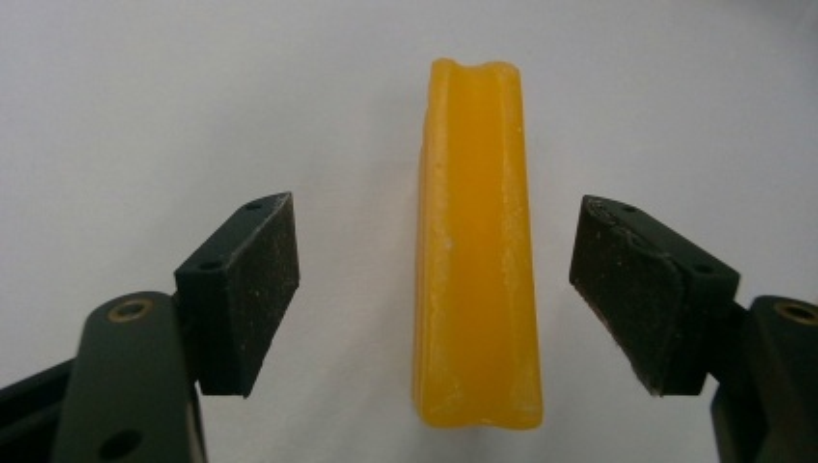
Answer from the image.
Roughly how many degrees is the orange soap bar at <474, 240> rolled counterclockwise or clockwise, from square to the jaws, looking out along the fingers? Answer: 3° CW
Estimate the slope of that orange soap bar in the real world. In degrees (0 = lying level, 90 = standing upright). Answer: 1°
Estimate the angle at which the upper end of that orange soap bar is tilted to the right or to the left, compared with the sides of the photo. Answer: 0°
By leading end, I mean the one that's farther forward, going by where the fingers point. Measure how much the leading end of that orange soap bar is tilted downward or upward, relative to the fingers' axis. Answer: 53° up
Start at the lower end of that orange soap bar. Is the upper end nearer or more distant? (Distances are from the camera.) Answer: more distant
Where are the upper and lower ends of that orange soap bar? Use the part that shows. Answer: <473, 57> and <474, 427>
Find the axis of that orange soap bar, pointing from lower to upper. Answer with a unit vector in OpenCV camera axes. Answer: x=0.05, y=-0.94, z=0.33
